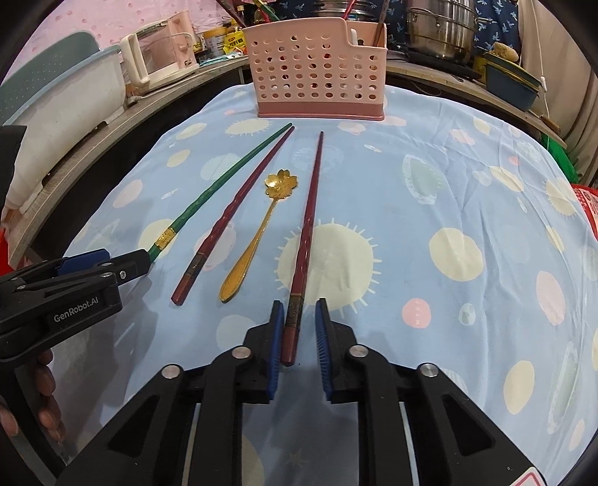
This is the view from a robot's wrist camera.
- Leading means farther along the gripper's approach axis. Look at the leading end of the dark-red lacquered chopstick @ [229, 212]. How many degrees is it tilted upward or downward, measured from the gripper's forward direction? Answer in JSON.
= {"direction": "up", "degrees": 41}
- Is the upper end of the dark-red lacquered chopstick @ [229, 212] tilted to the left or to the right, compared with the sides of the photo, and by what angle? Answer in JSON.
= {"direction": "right", "degrees": 34}
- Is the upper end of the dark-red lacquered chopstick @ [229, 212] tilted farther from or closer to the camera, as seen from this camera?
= Farther.
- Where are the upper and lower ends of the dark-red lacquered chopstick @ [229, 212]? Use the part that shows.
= [294, 126] and [175, 304]
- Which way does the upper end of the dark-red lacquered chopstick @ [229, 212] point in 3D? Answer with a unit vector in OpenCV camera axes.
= x=0.31, y=-0.77, z=0.56
